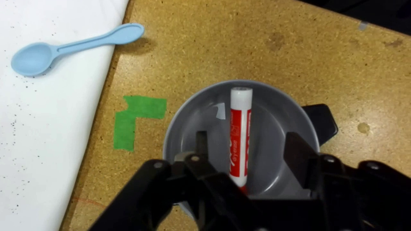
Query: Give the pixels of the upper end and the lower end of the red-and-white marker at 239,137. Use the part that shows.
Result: 242,87 and 237,188
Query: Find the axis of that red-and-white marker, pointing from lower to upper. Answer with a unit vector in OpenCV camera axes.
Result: (0.01, -0.97, -0.26)
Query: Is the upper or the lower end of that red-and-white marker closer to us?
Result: the upper end
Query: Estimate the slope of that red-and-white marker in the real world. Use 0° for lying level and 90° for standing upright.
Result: 17 deg
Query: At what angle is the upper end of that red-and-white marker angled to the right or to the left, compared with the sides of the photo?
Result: 3 deg to the right
